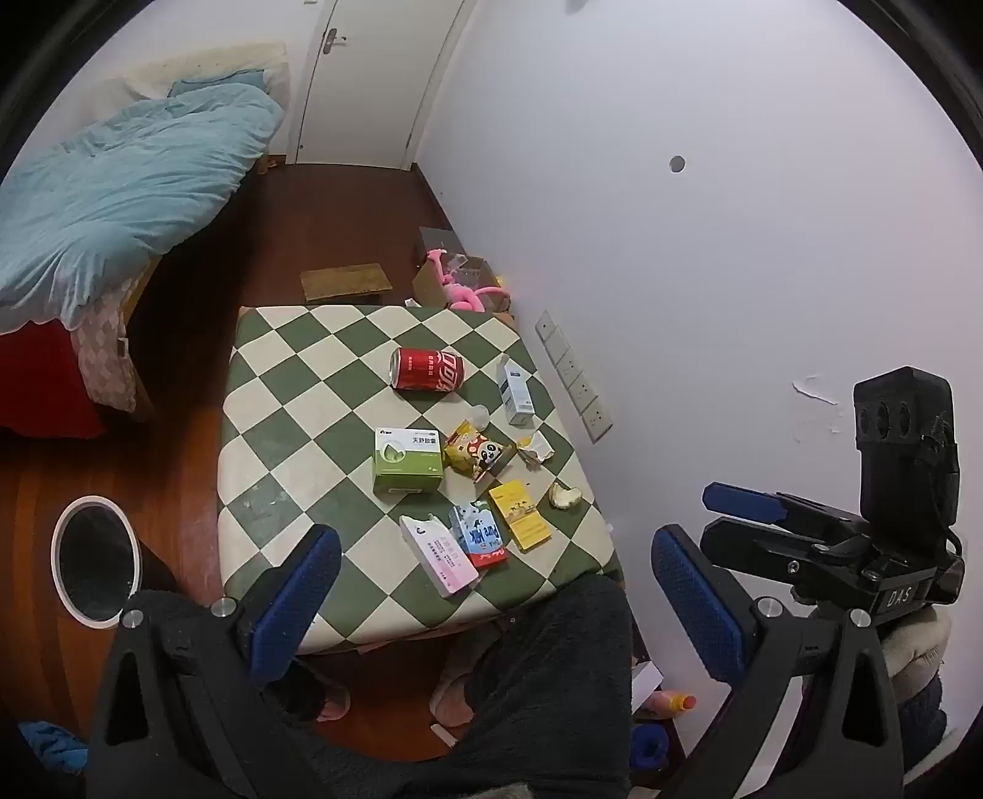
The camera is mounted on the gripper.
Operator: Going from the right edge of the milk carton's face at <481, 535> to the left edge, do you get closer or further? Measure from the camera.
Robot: closer
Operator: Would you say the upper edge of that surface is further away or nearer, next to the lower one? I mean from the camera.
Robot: further away
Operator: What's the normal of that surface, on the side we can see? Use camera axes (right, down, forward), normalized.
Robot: (0.34, -0.57, -0.75)
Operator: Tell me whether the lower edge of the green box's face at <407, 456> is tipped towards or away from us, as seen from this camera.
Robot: towards
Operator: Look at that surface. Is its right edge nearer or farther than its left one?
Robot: farther
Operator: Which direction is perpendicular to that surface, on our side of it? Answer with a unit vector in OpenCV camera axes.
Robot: (0.36, -0.57, -0.74)
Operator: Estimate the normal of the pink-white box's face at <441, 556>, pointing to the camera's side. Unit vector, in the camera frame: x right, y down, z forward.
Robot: (0.34, -0.59, -0.73)
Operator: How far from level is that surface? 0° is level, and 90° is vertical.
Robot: 1°
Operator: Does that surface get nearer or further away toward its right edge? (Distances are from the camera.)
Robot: further away
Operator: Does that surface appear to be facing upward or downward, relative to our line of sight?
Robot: up
